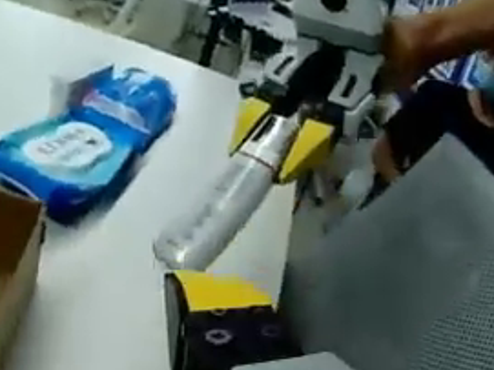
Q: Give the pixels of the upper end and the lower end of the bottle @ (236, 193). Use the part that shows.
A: (293, 110) and (171, 271)
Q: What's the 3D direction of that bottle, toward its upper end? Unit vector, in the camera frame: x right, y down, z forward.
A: [0.51, -0.68, 0.53]
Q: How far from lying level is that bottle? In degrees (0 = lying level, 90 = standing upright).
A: 26°
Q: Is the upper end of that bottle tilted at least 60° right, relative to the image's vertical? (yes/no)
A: no
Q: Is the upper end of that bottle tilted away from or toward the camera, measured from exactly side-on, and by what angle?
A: away from the camera by 32°
